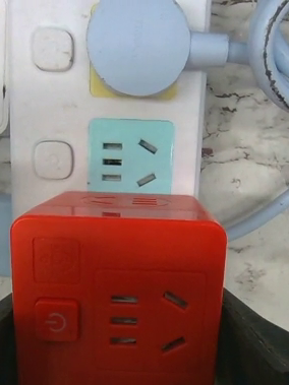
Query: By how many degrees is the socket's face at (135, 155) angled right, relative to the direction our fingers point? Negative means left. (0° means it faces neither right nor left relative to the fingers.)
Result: -2
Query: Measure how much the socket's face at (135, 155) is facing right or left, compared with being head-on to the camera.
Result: 3 degrees left
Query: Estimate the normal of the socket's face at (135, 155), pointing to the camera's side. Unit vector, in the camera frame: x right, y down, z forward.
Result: [-0.02, 0.09, -1.00]
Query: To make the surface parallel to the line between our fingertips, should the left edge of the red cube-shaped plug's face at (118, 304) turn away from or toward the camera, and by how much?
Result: Turn it 1 degree toward the camera
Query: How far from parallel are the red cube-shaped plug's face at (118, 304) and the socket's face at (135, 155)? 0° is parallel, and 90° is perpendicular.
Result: 2 degrees
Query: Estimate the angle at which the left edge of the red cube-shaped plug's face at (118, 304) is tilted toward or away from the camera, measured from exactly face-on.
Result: 4 degrees away from the camera
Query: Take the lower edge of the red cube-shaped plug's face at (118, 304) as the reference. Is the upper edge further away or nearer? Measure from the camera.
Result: Nearer
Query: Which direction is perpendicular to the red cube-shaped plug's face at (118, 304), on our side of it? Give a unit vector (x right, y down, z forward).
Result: [-0.01, 0.11, -0.99]
